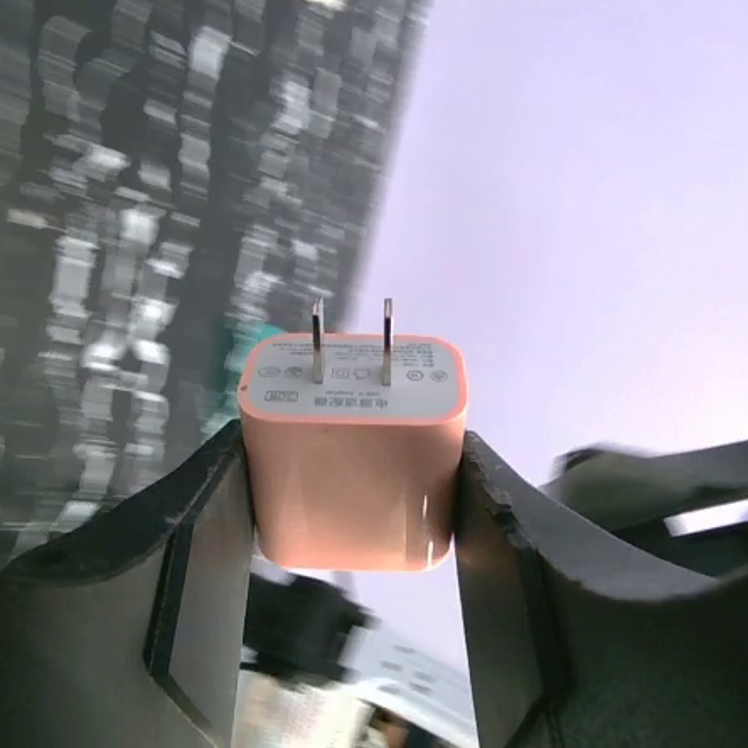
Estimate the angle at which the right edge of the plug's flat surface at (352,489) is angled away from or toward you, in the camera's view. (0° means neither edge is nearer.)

toward by 4°

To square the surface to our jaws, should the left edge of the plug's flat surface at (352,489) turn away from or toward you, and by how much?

turn it toward me by 2°

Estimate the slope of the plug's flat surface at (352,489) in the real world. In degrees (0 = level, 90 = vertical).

69°

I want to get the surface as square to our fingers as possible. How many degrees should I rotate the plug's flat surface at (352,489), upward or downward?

turn it down by 17°

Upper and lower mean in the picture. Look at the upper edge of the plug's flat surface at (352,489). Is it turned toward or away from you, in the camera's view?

toward

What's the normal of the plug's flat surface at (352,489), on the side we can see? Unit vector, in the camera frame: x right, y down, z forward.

[-0.02, 0.57, -0.82]

